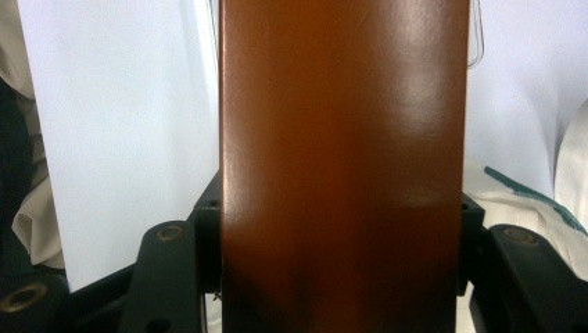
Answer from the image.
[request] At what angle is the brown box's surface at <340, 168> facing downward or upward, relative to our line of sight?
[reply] 6 deg downward
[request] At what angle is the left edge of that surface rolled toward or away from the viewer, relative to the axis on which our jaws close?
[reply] 1 deg away from the viewer
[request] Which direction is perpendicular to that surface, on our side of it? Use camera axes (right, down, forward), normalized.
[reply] [-0.02, 0.10, -0.99]
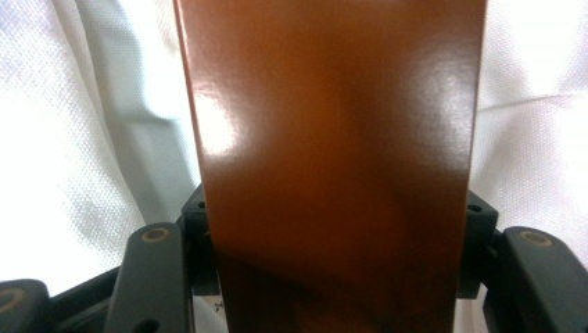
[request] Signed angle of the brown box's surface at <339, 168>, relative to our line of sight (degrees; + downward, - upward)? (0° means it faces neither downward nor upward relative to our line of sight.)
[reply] 19
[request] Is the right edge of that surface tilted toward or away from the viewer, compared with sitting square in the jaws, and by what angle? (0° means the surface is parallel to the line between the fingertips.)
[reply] 4 deg toward the viewer
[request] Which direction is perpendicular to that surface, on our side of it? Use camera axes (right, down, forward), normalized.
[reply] [-0.06, 0.31, -0.95]
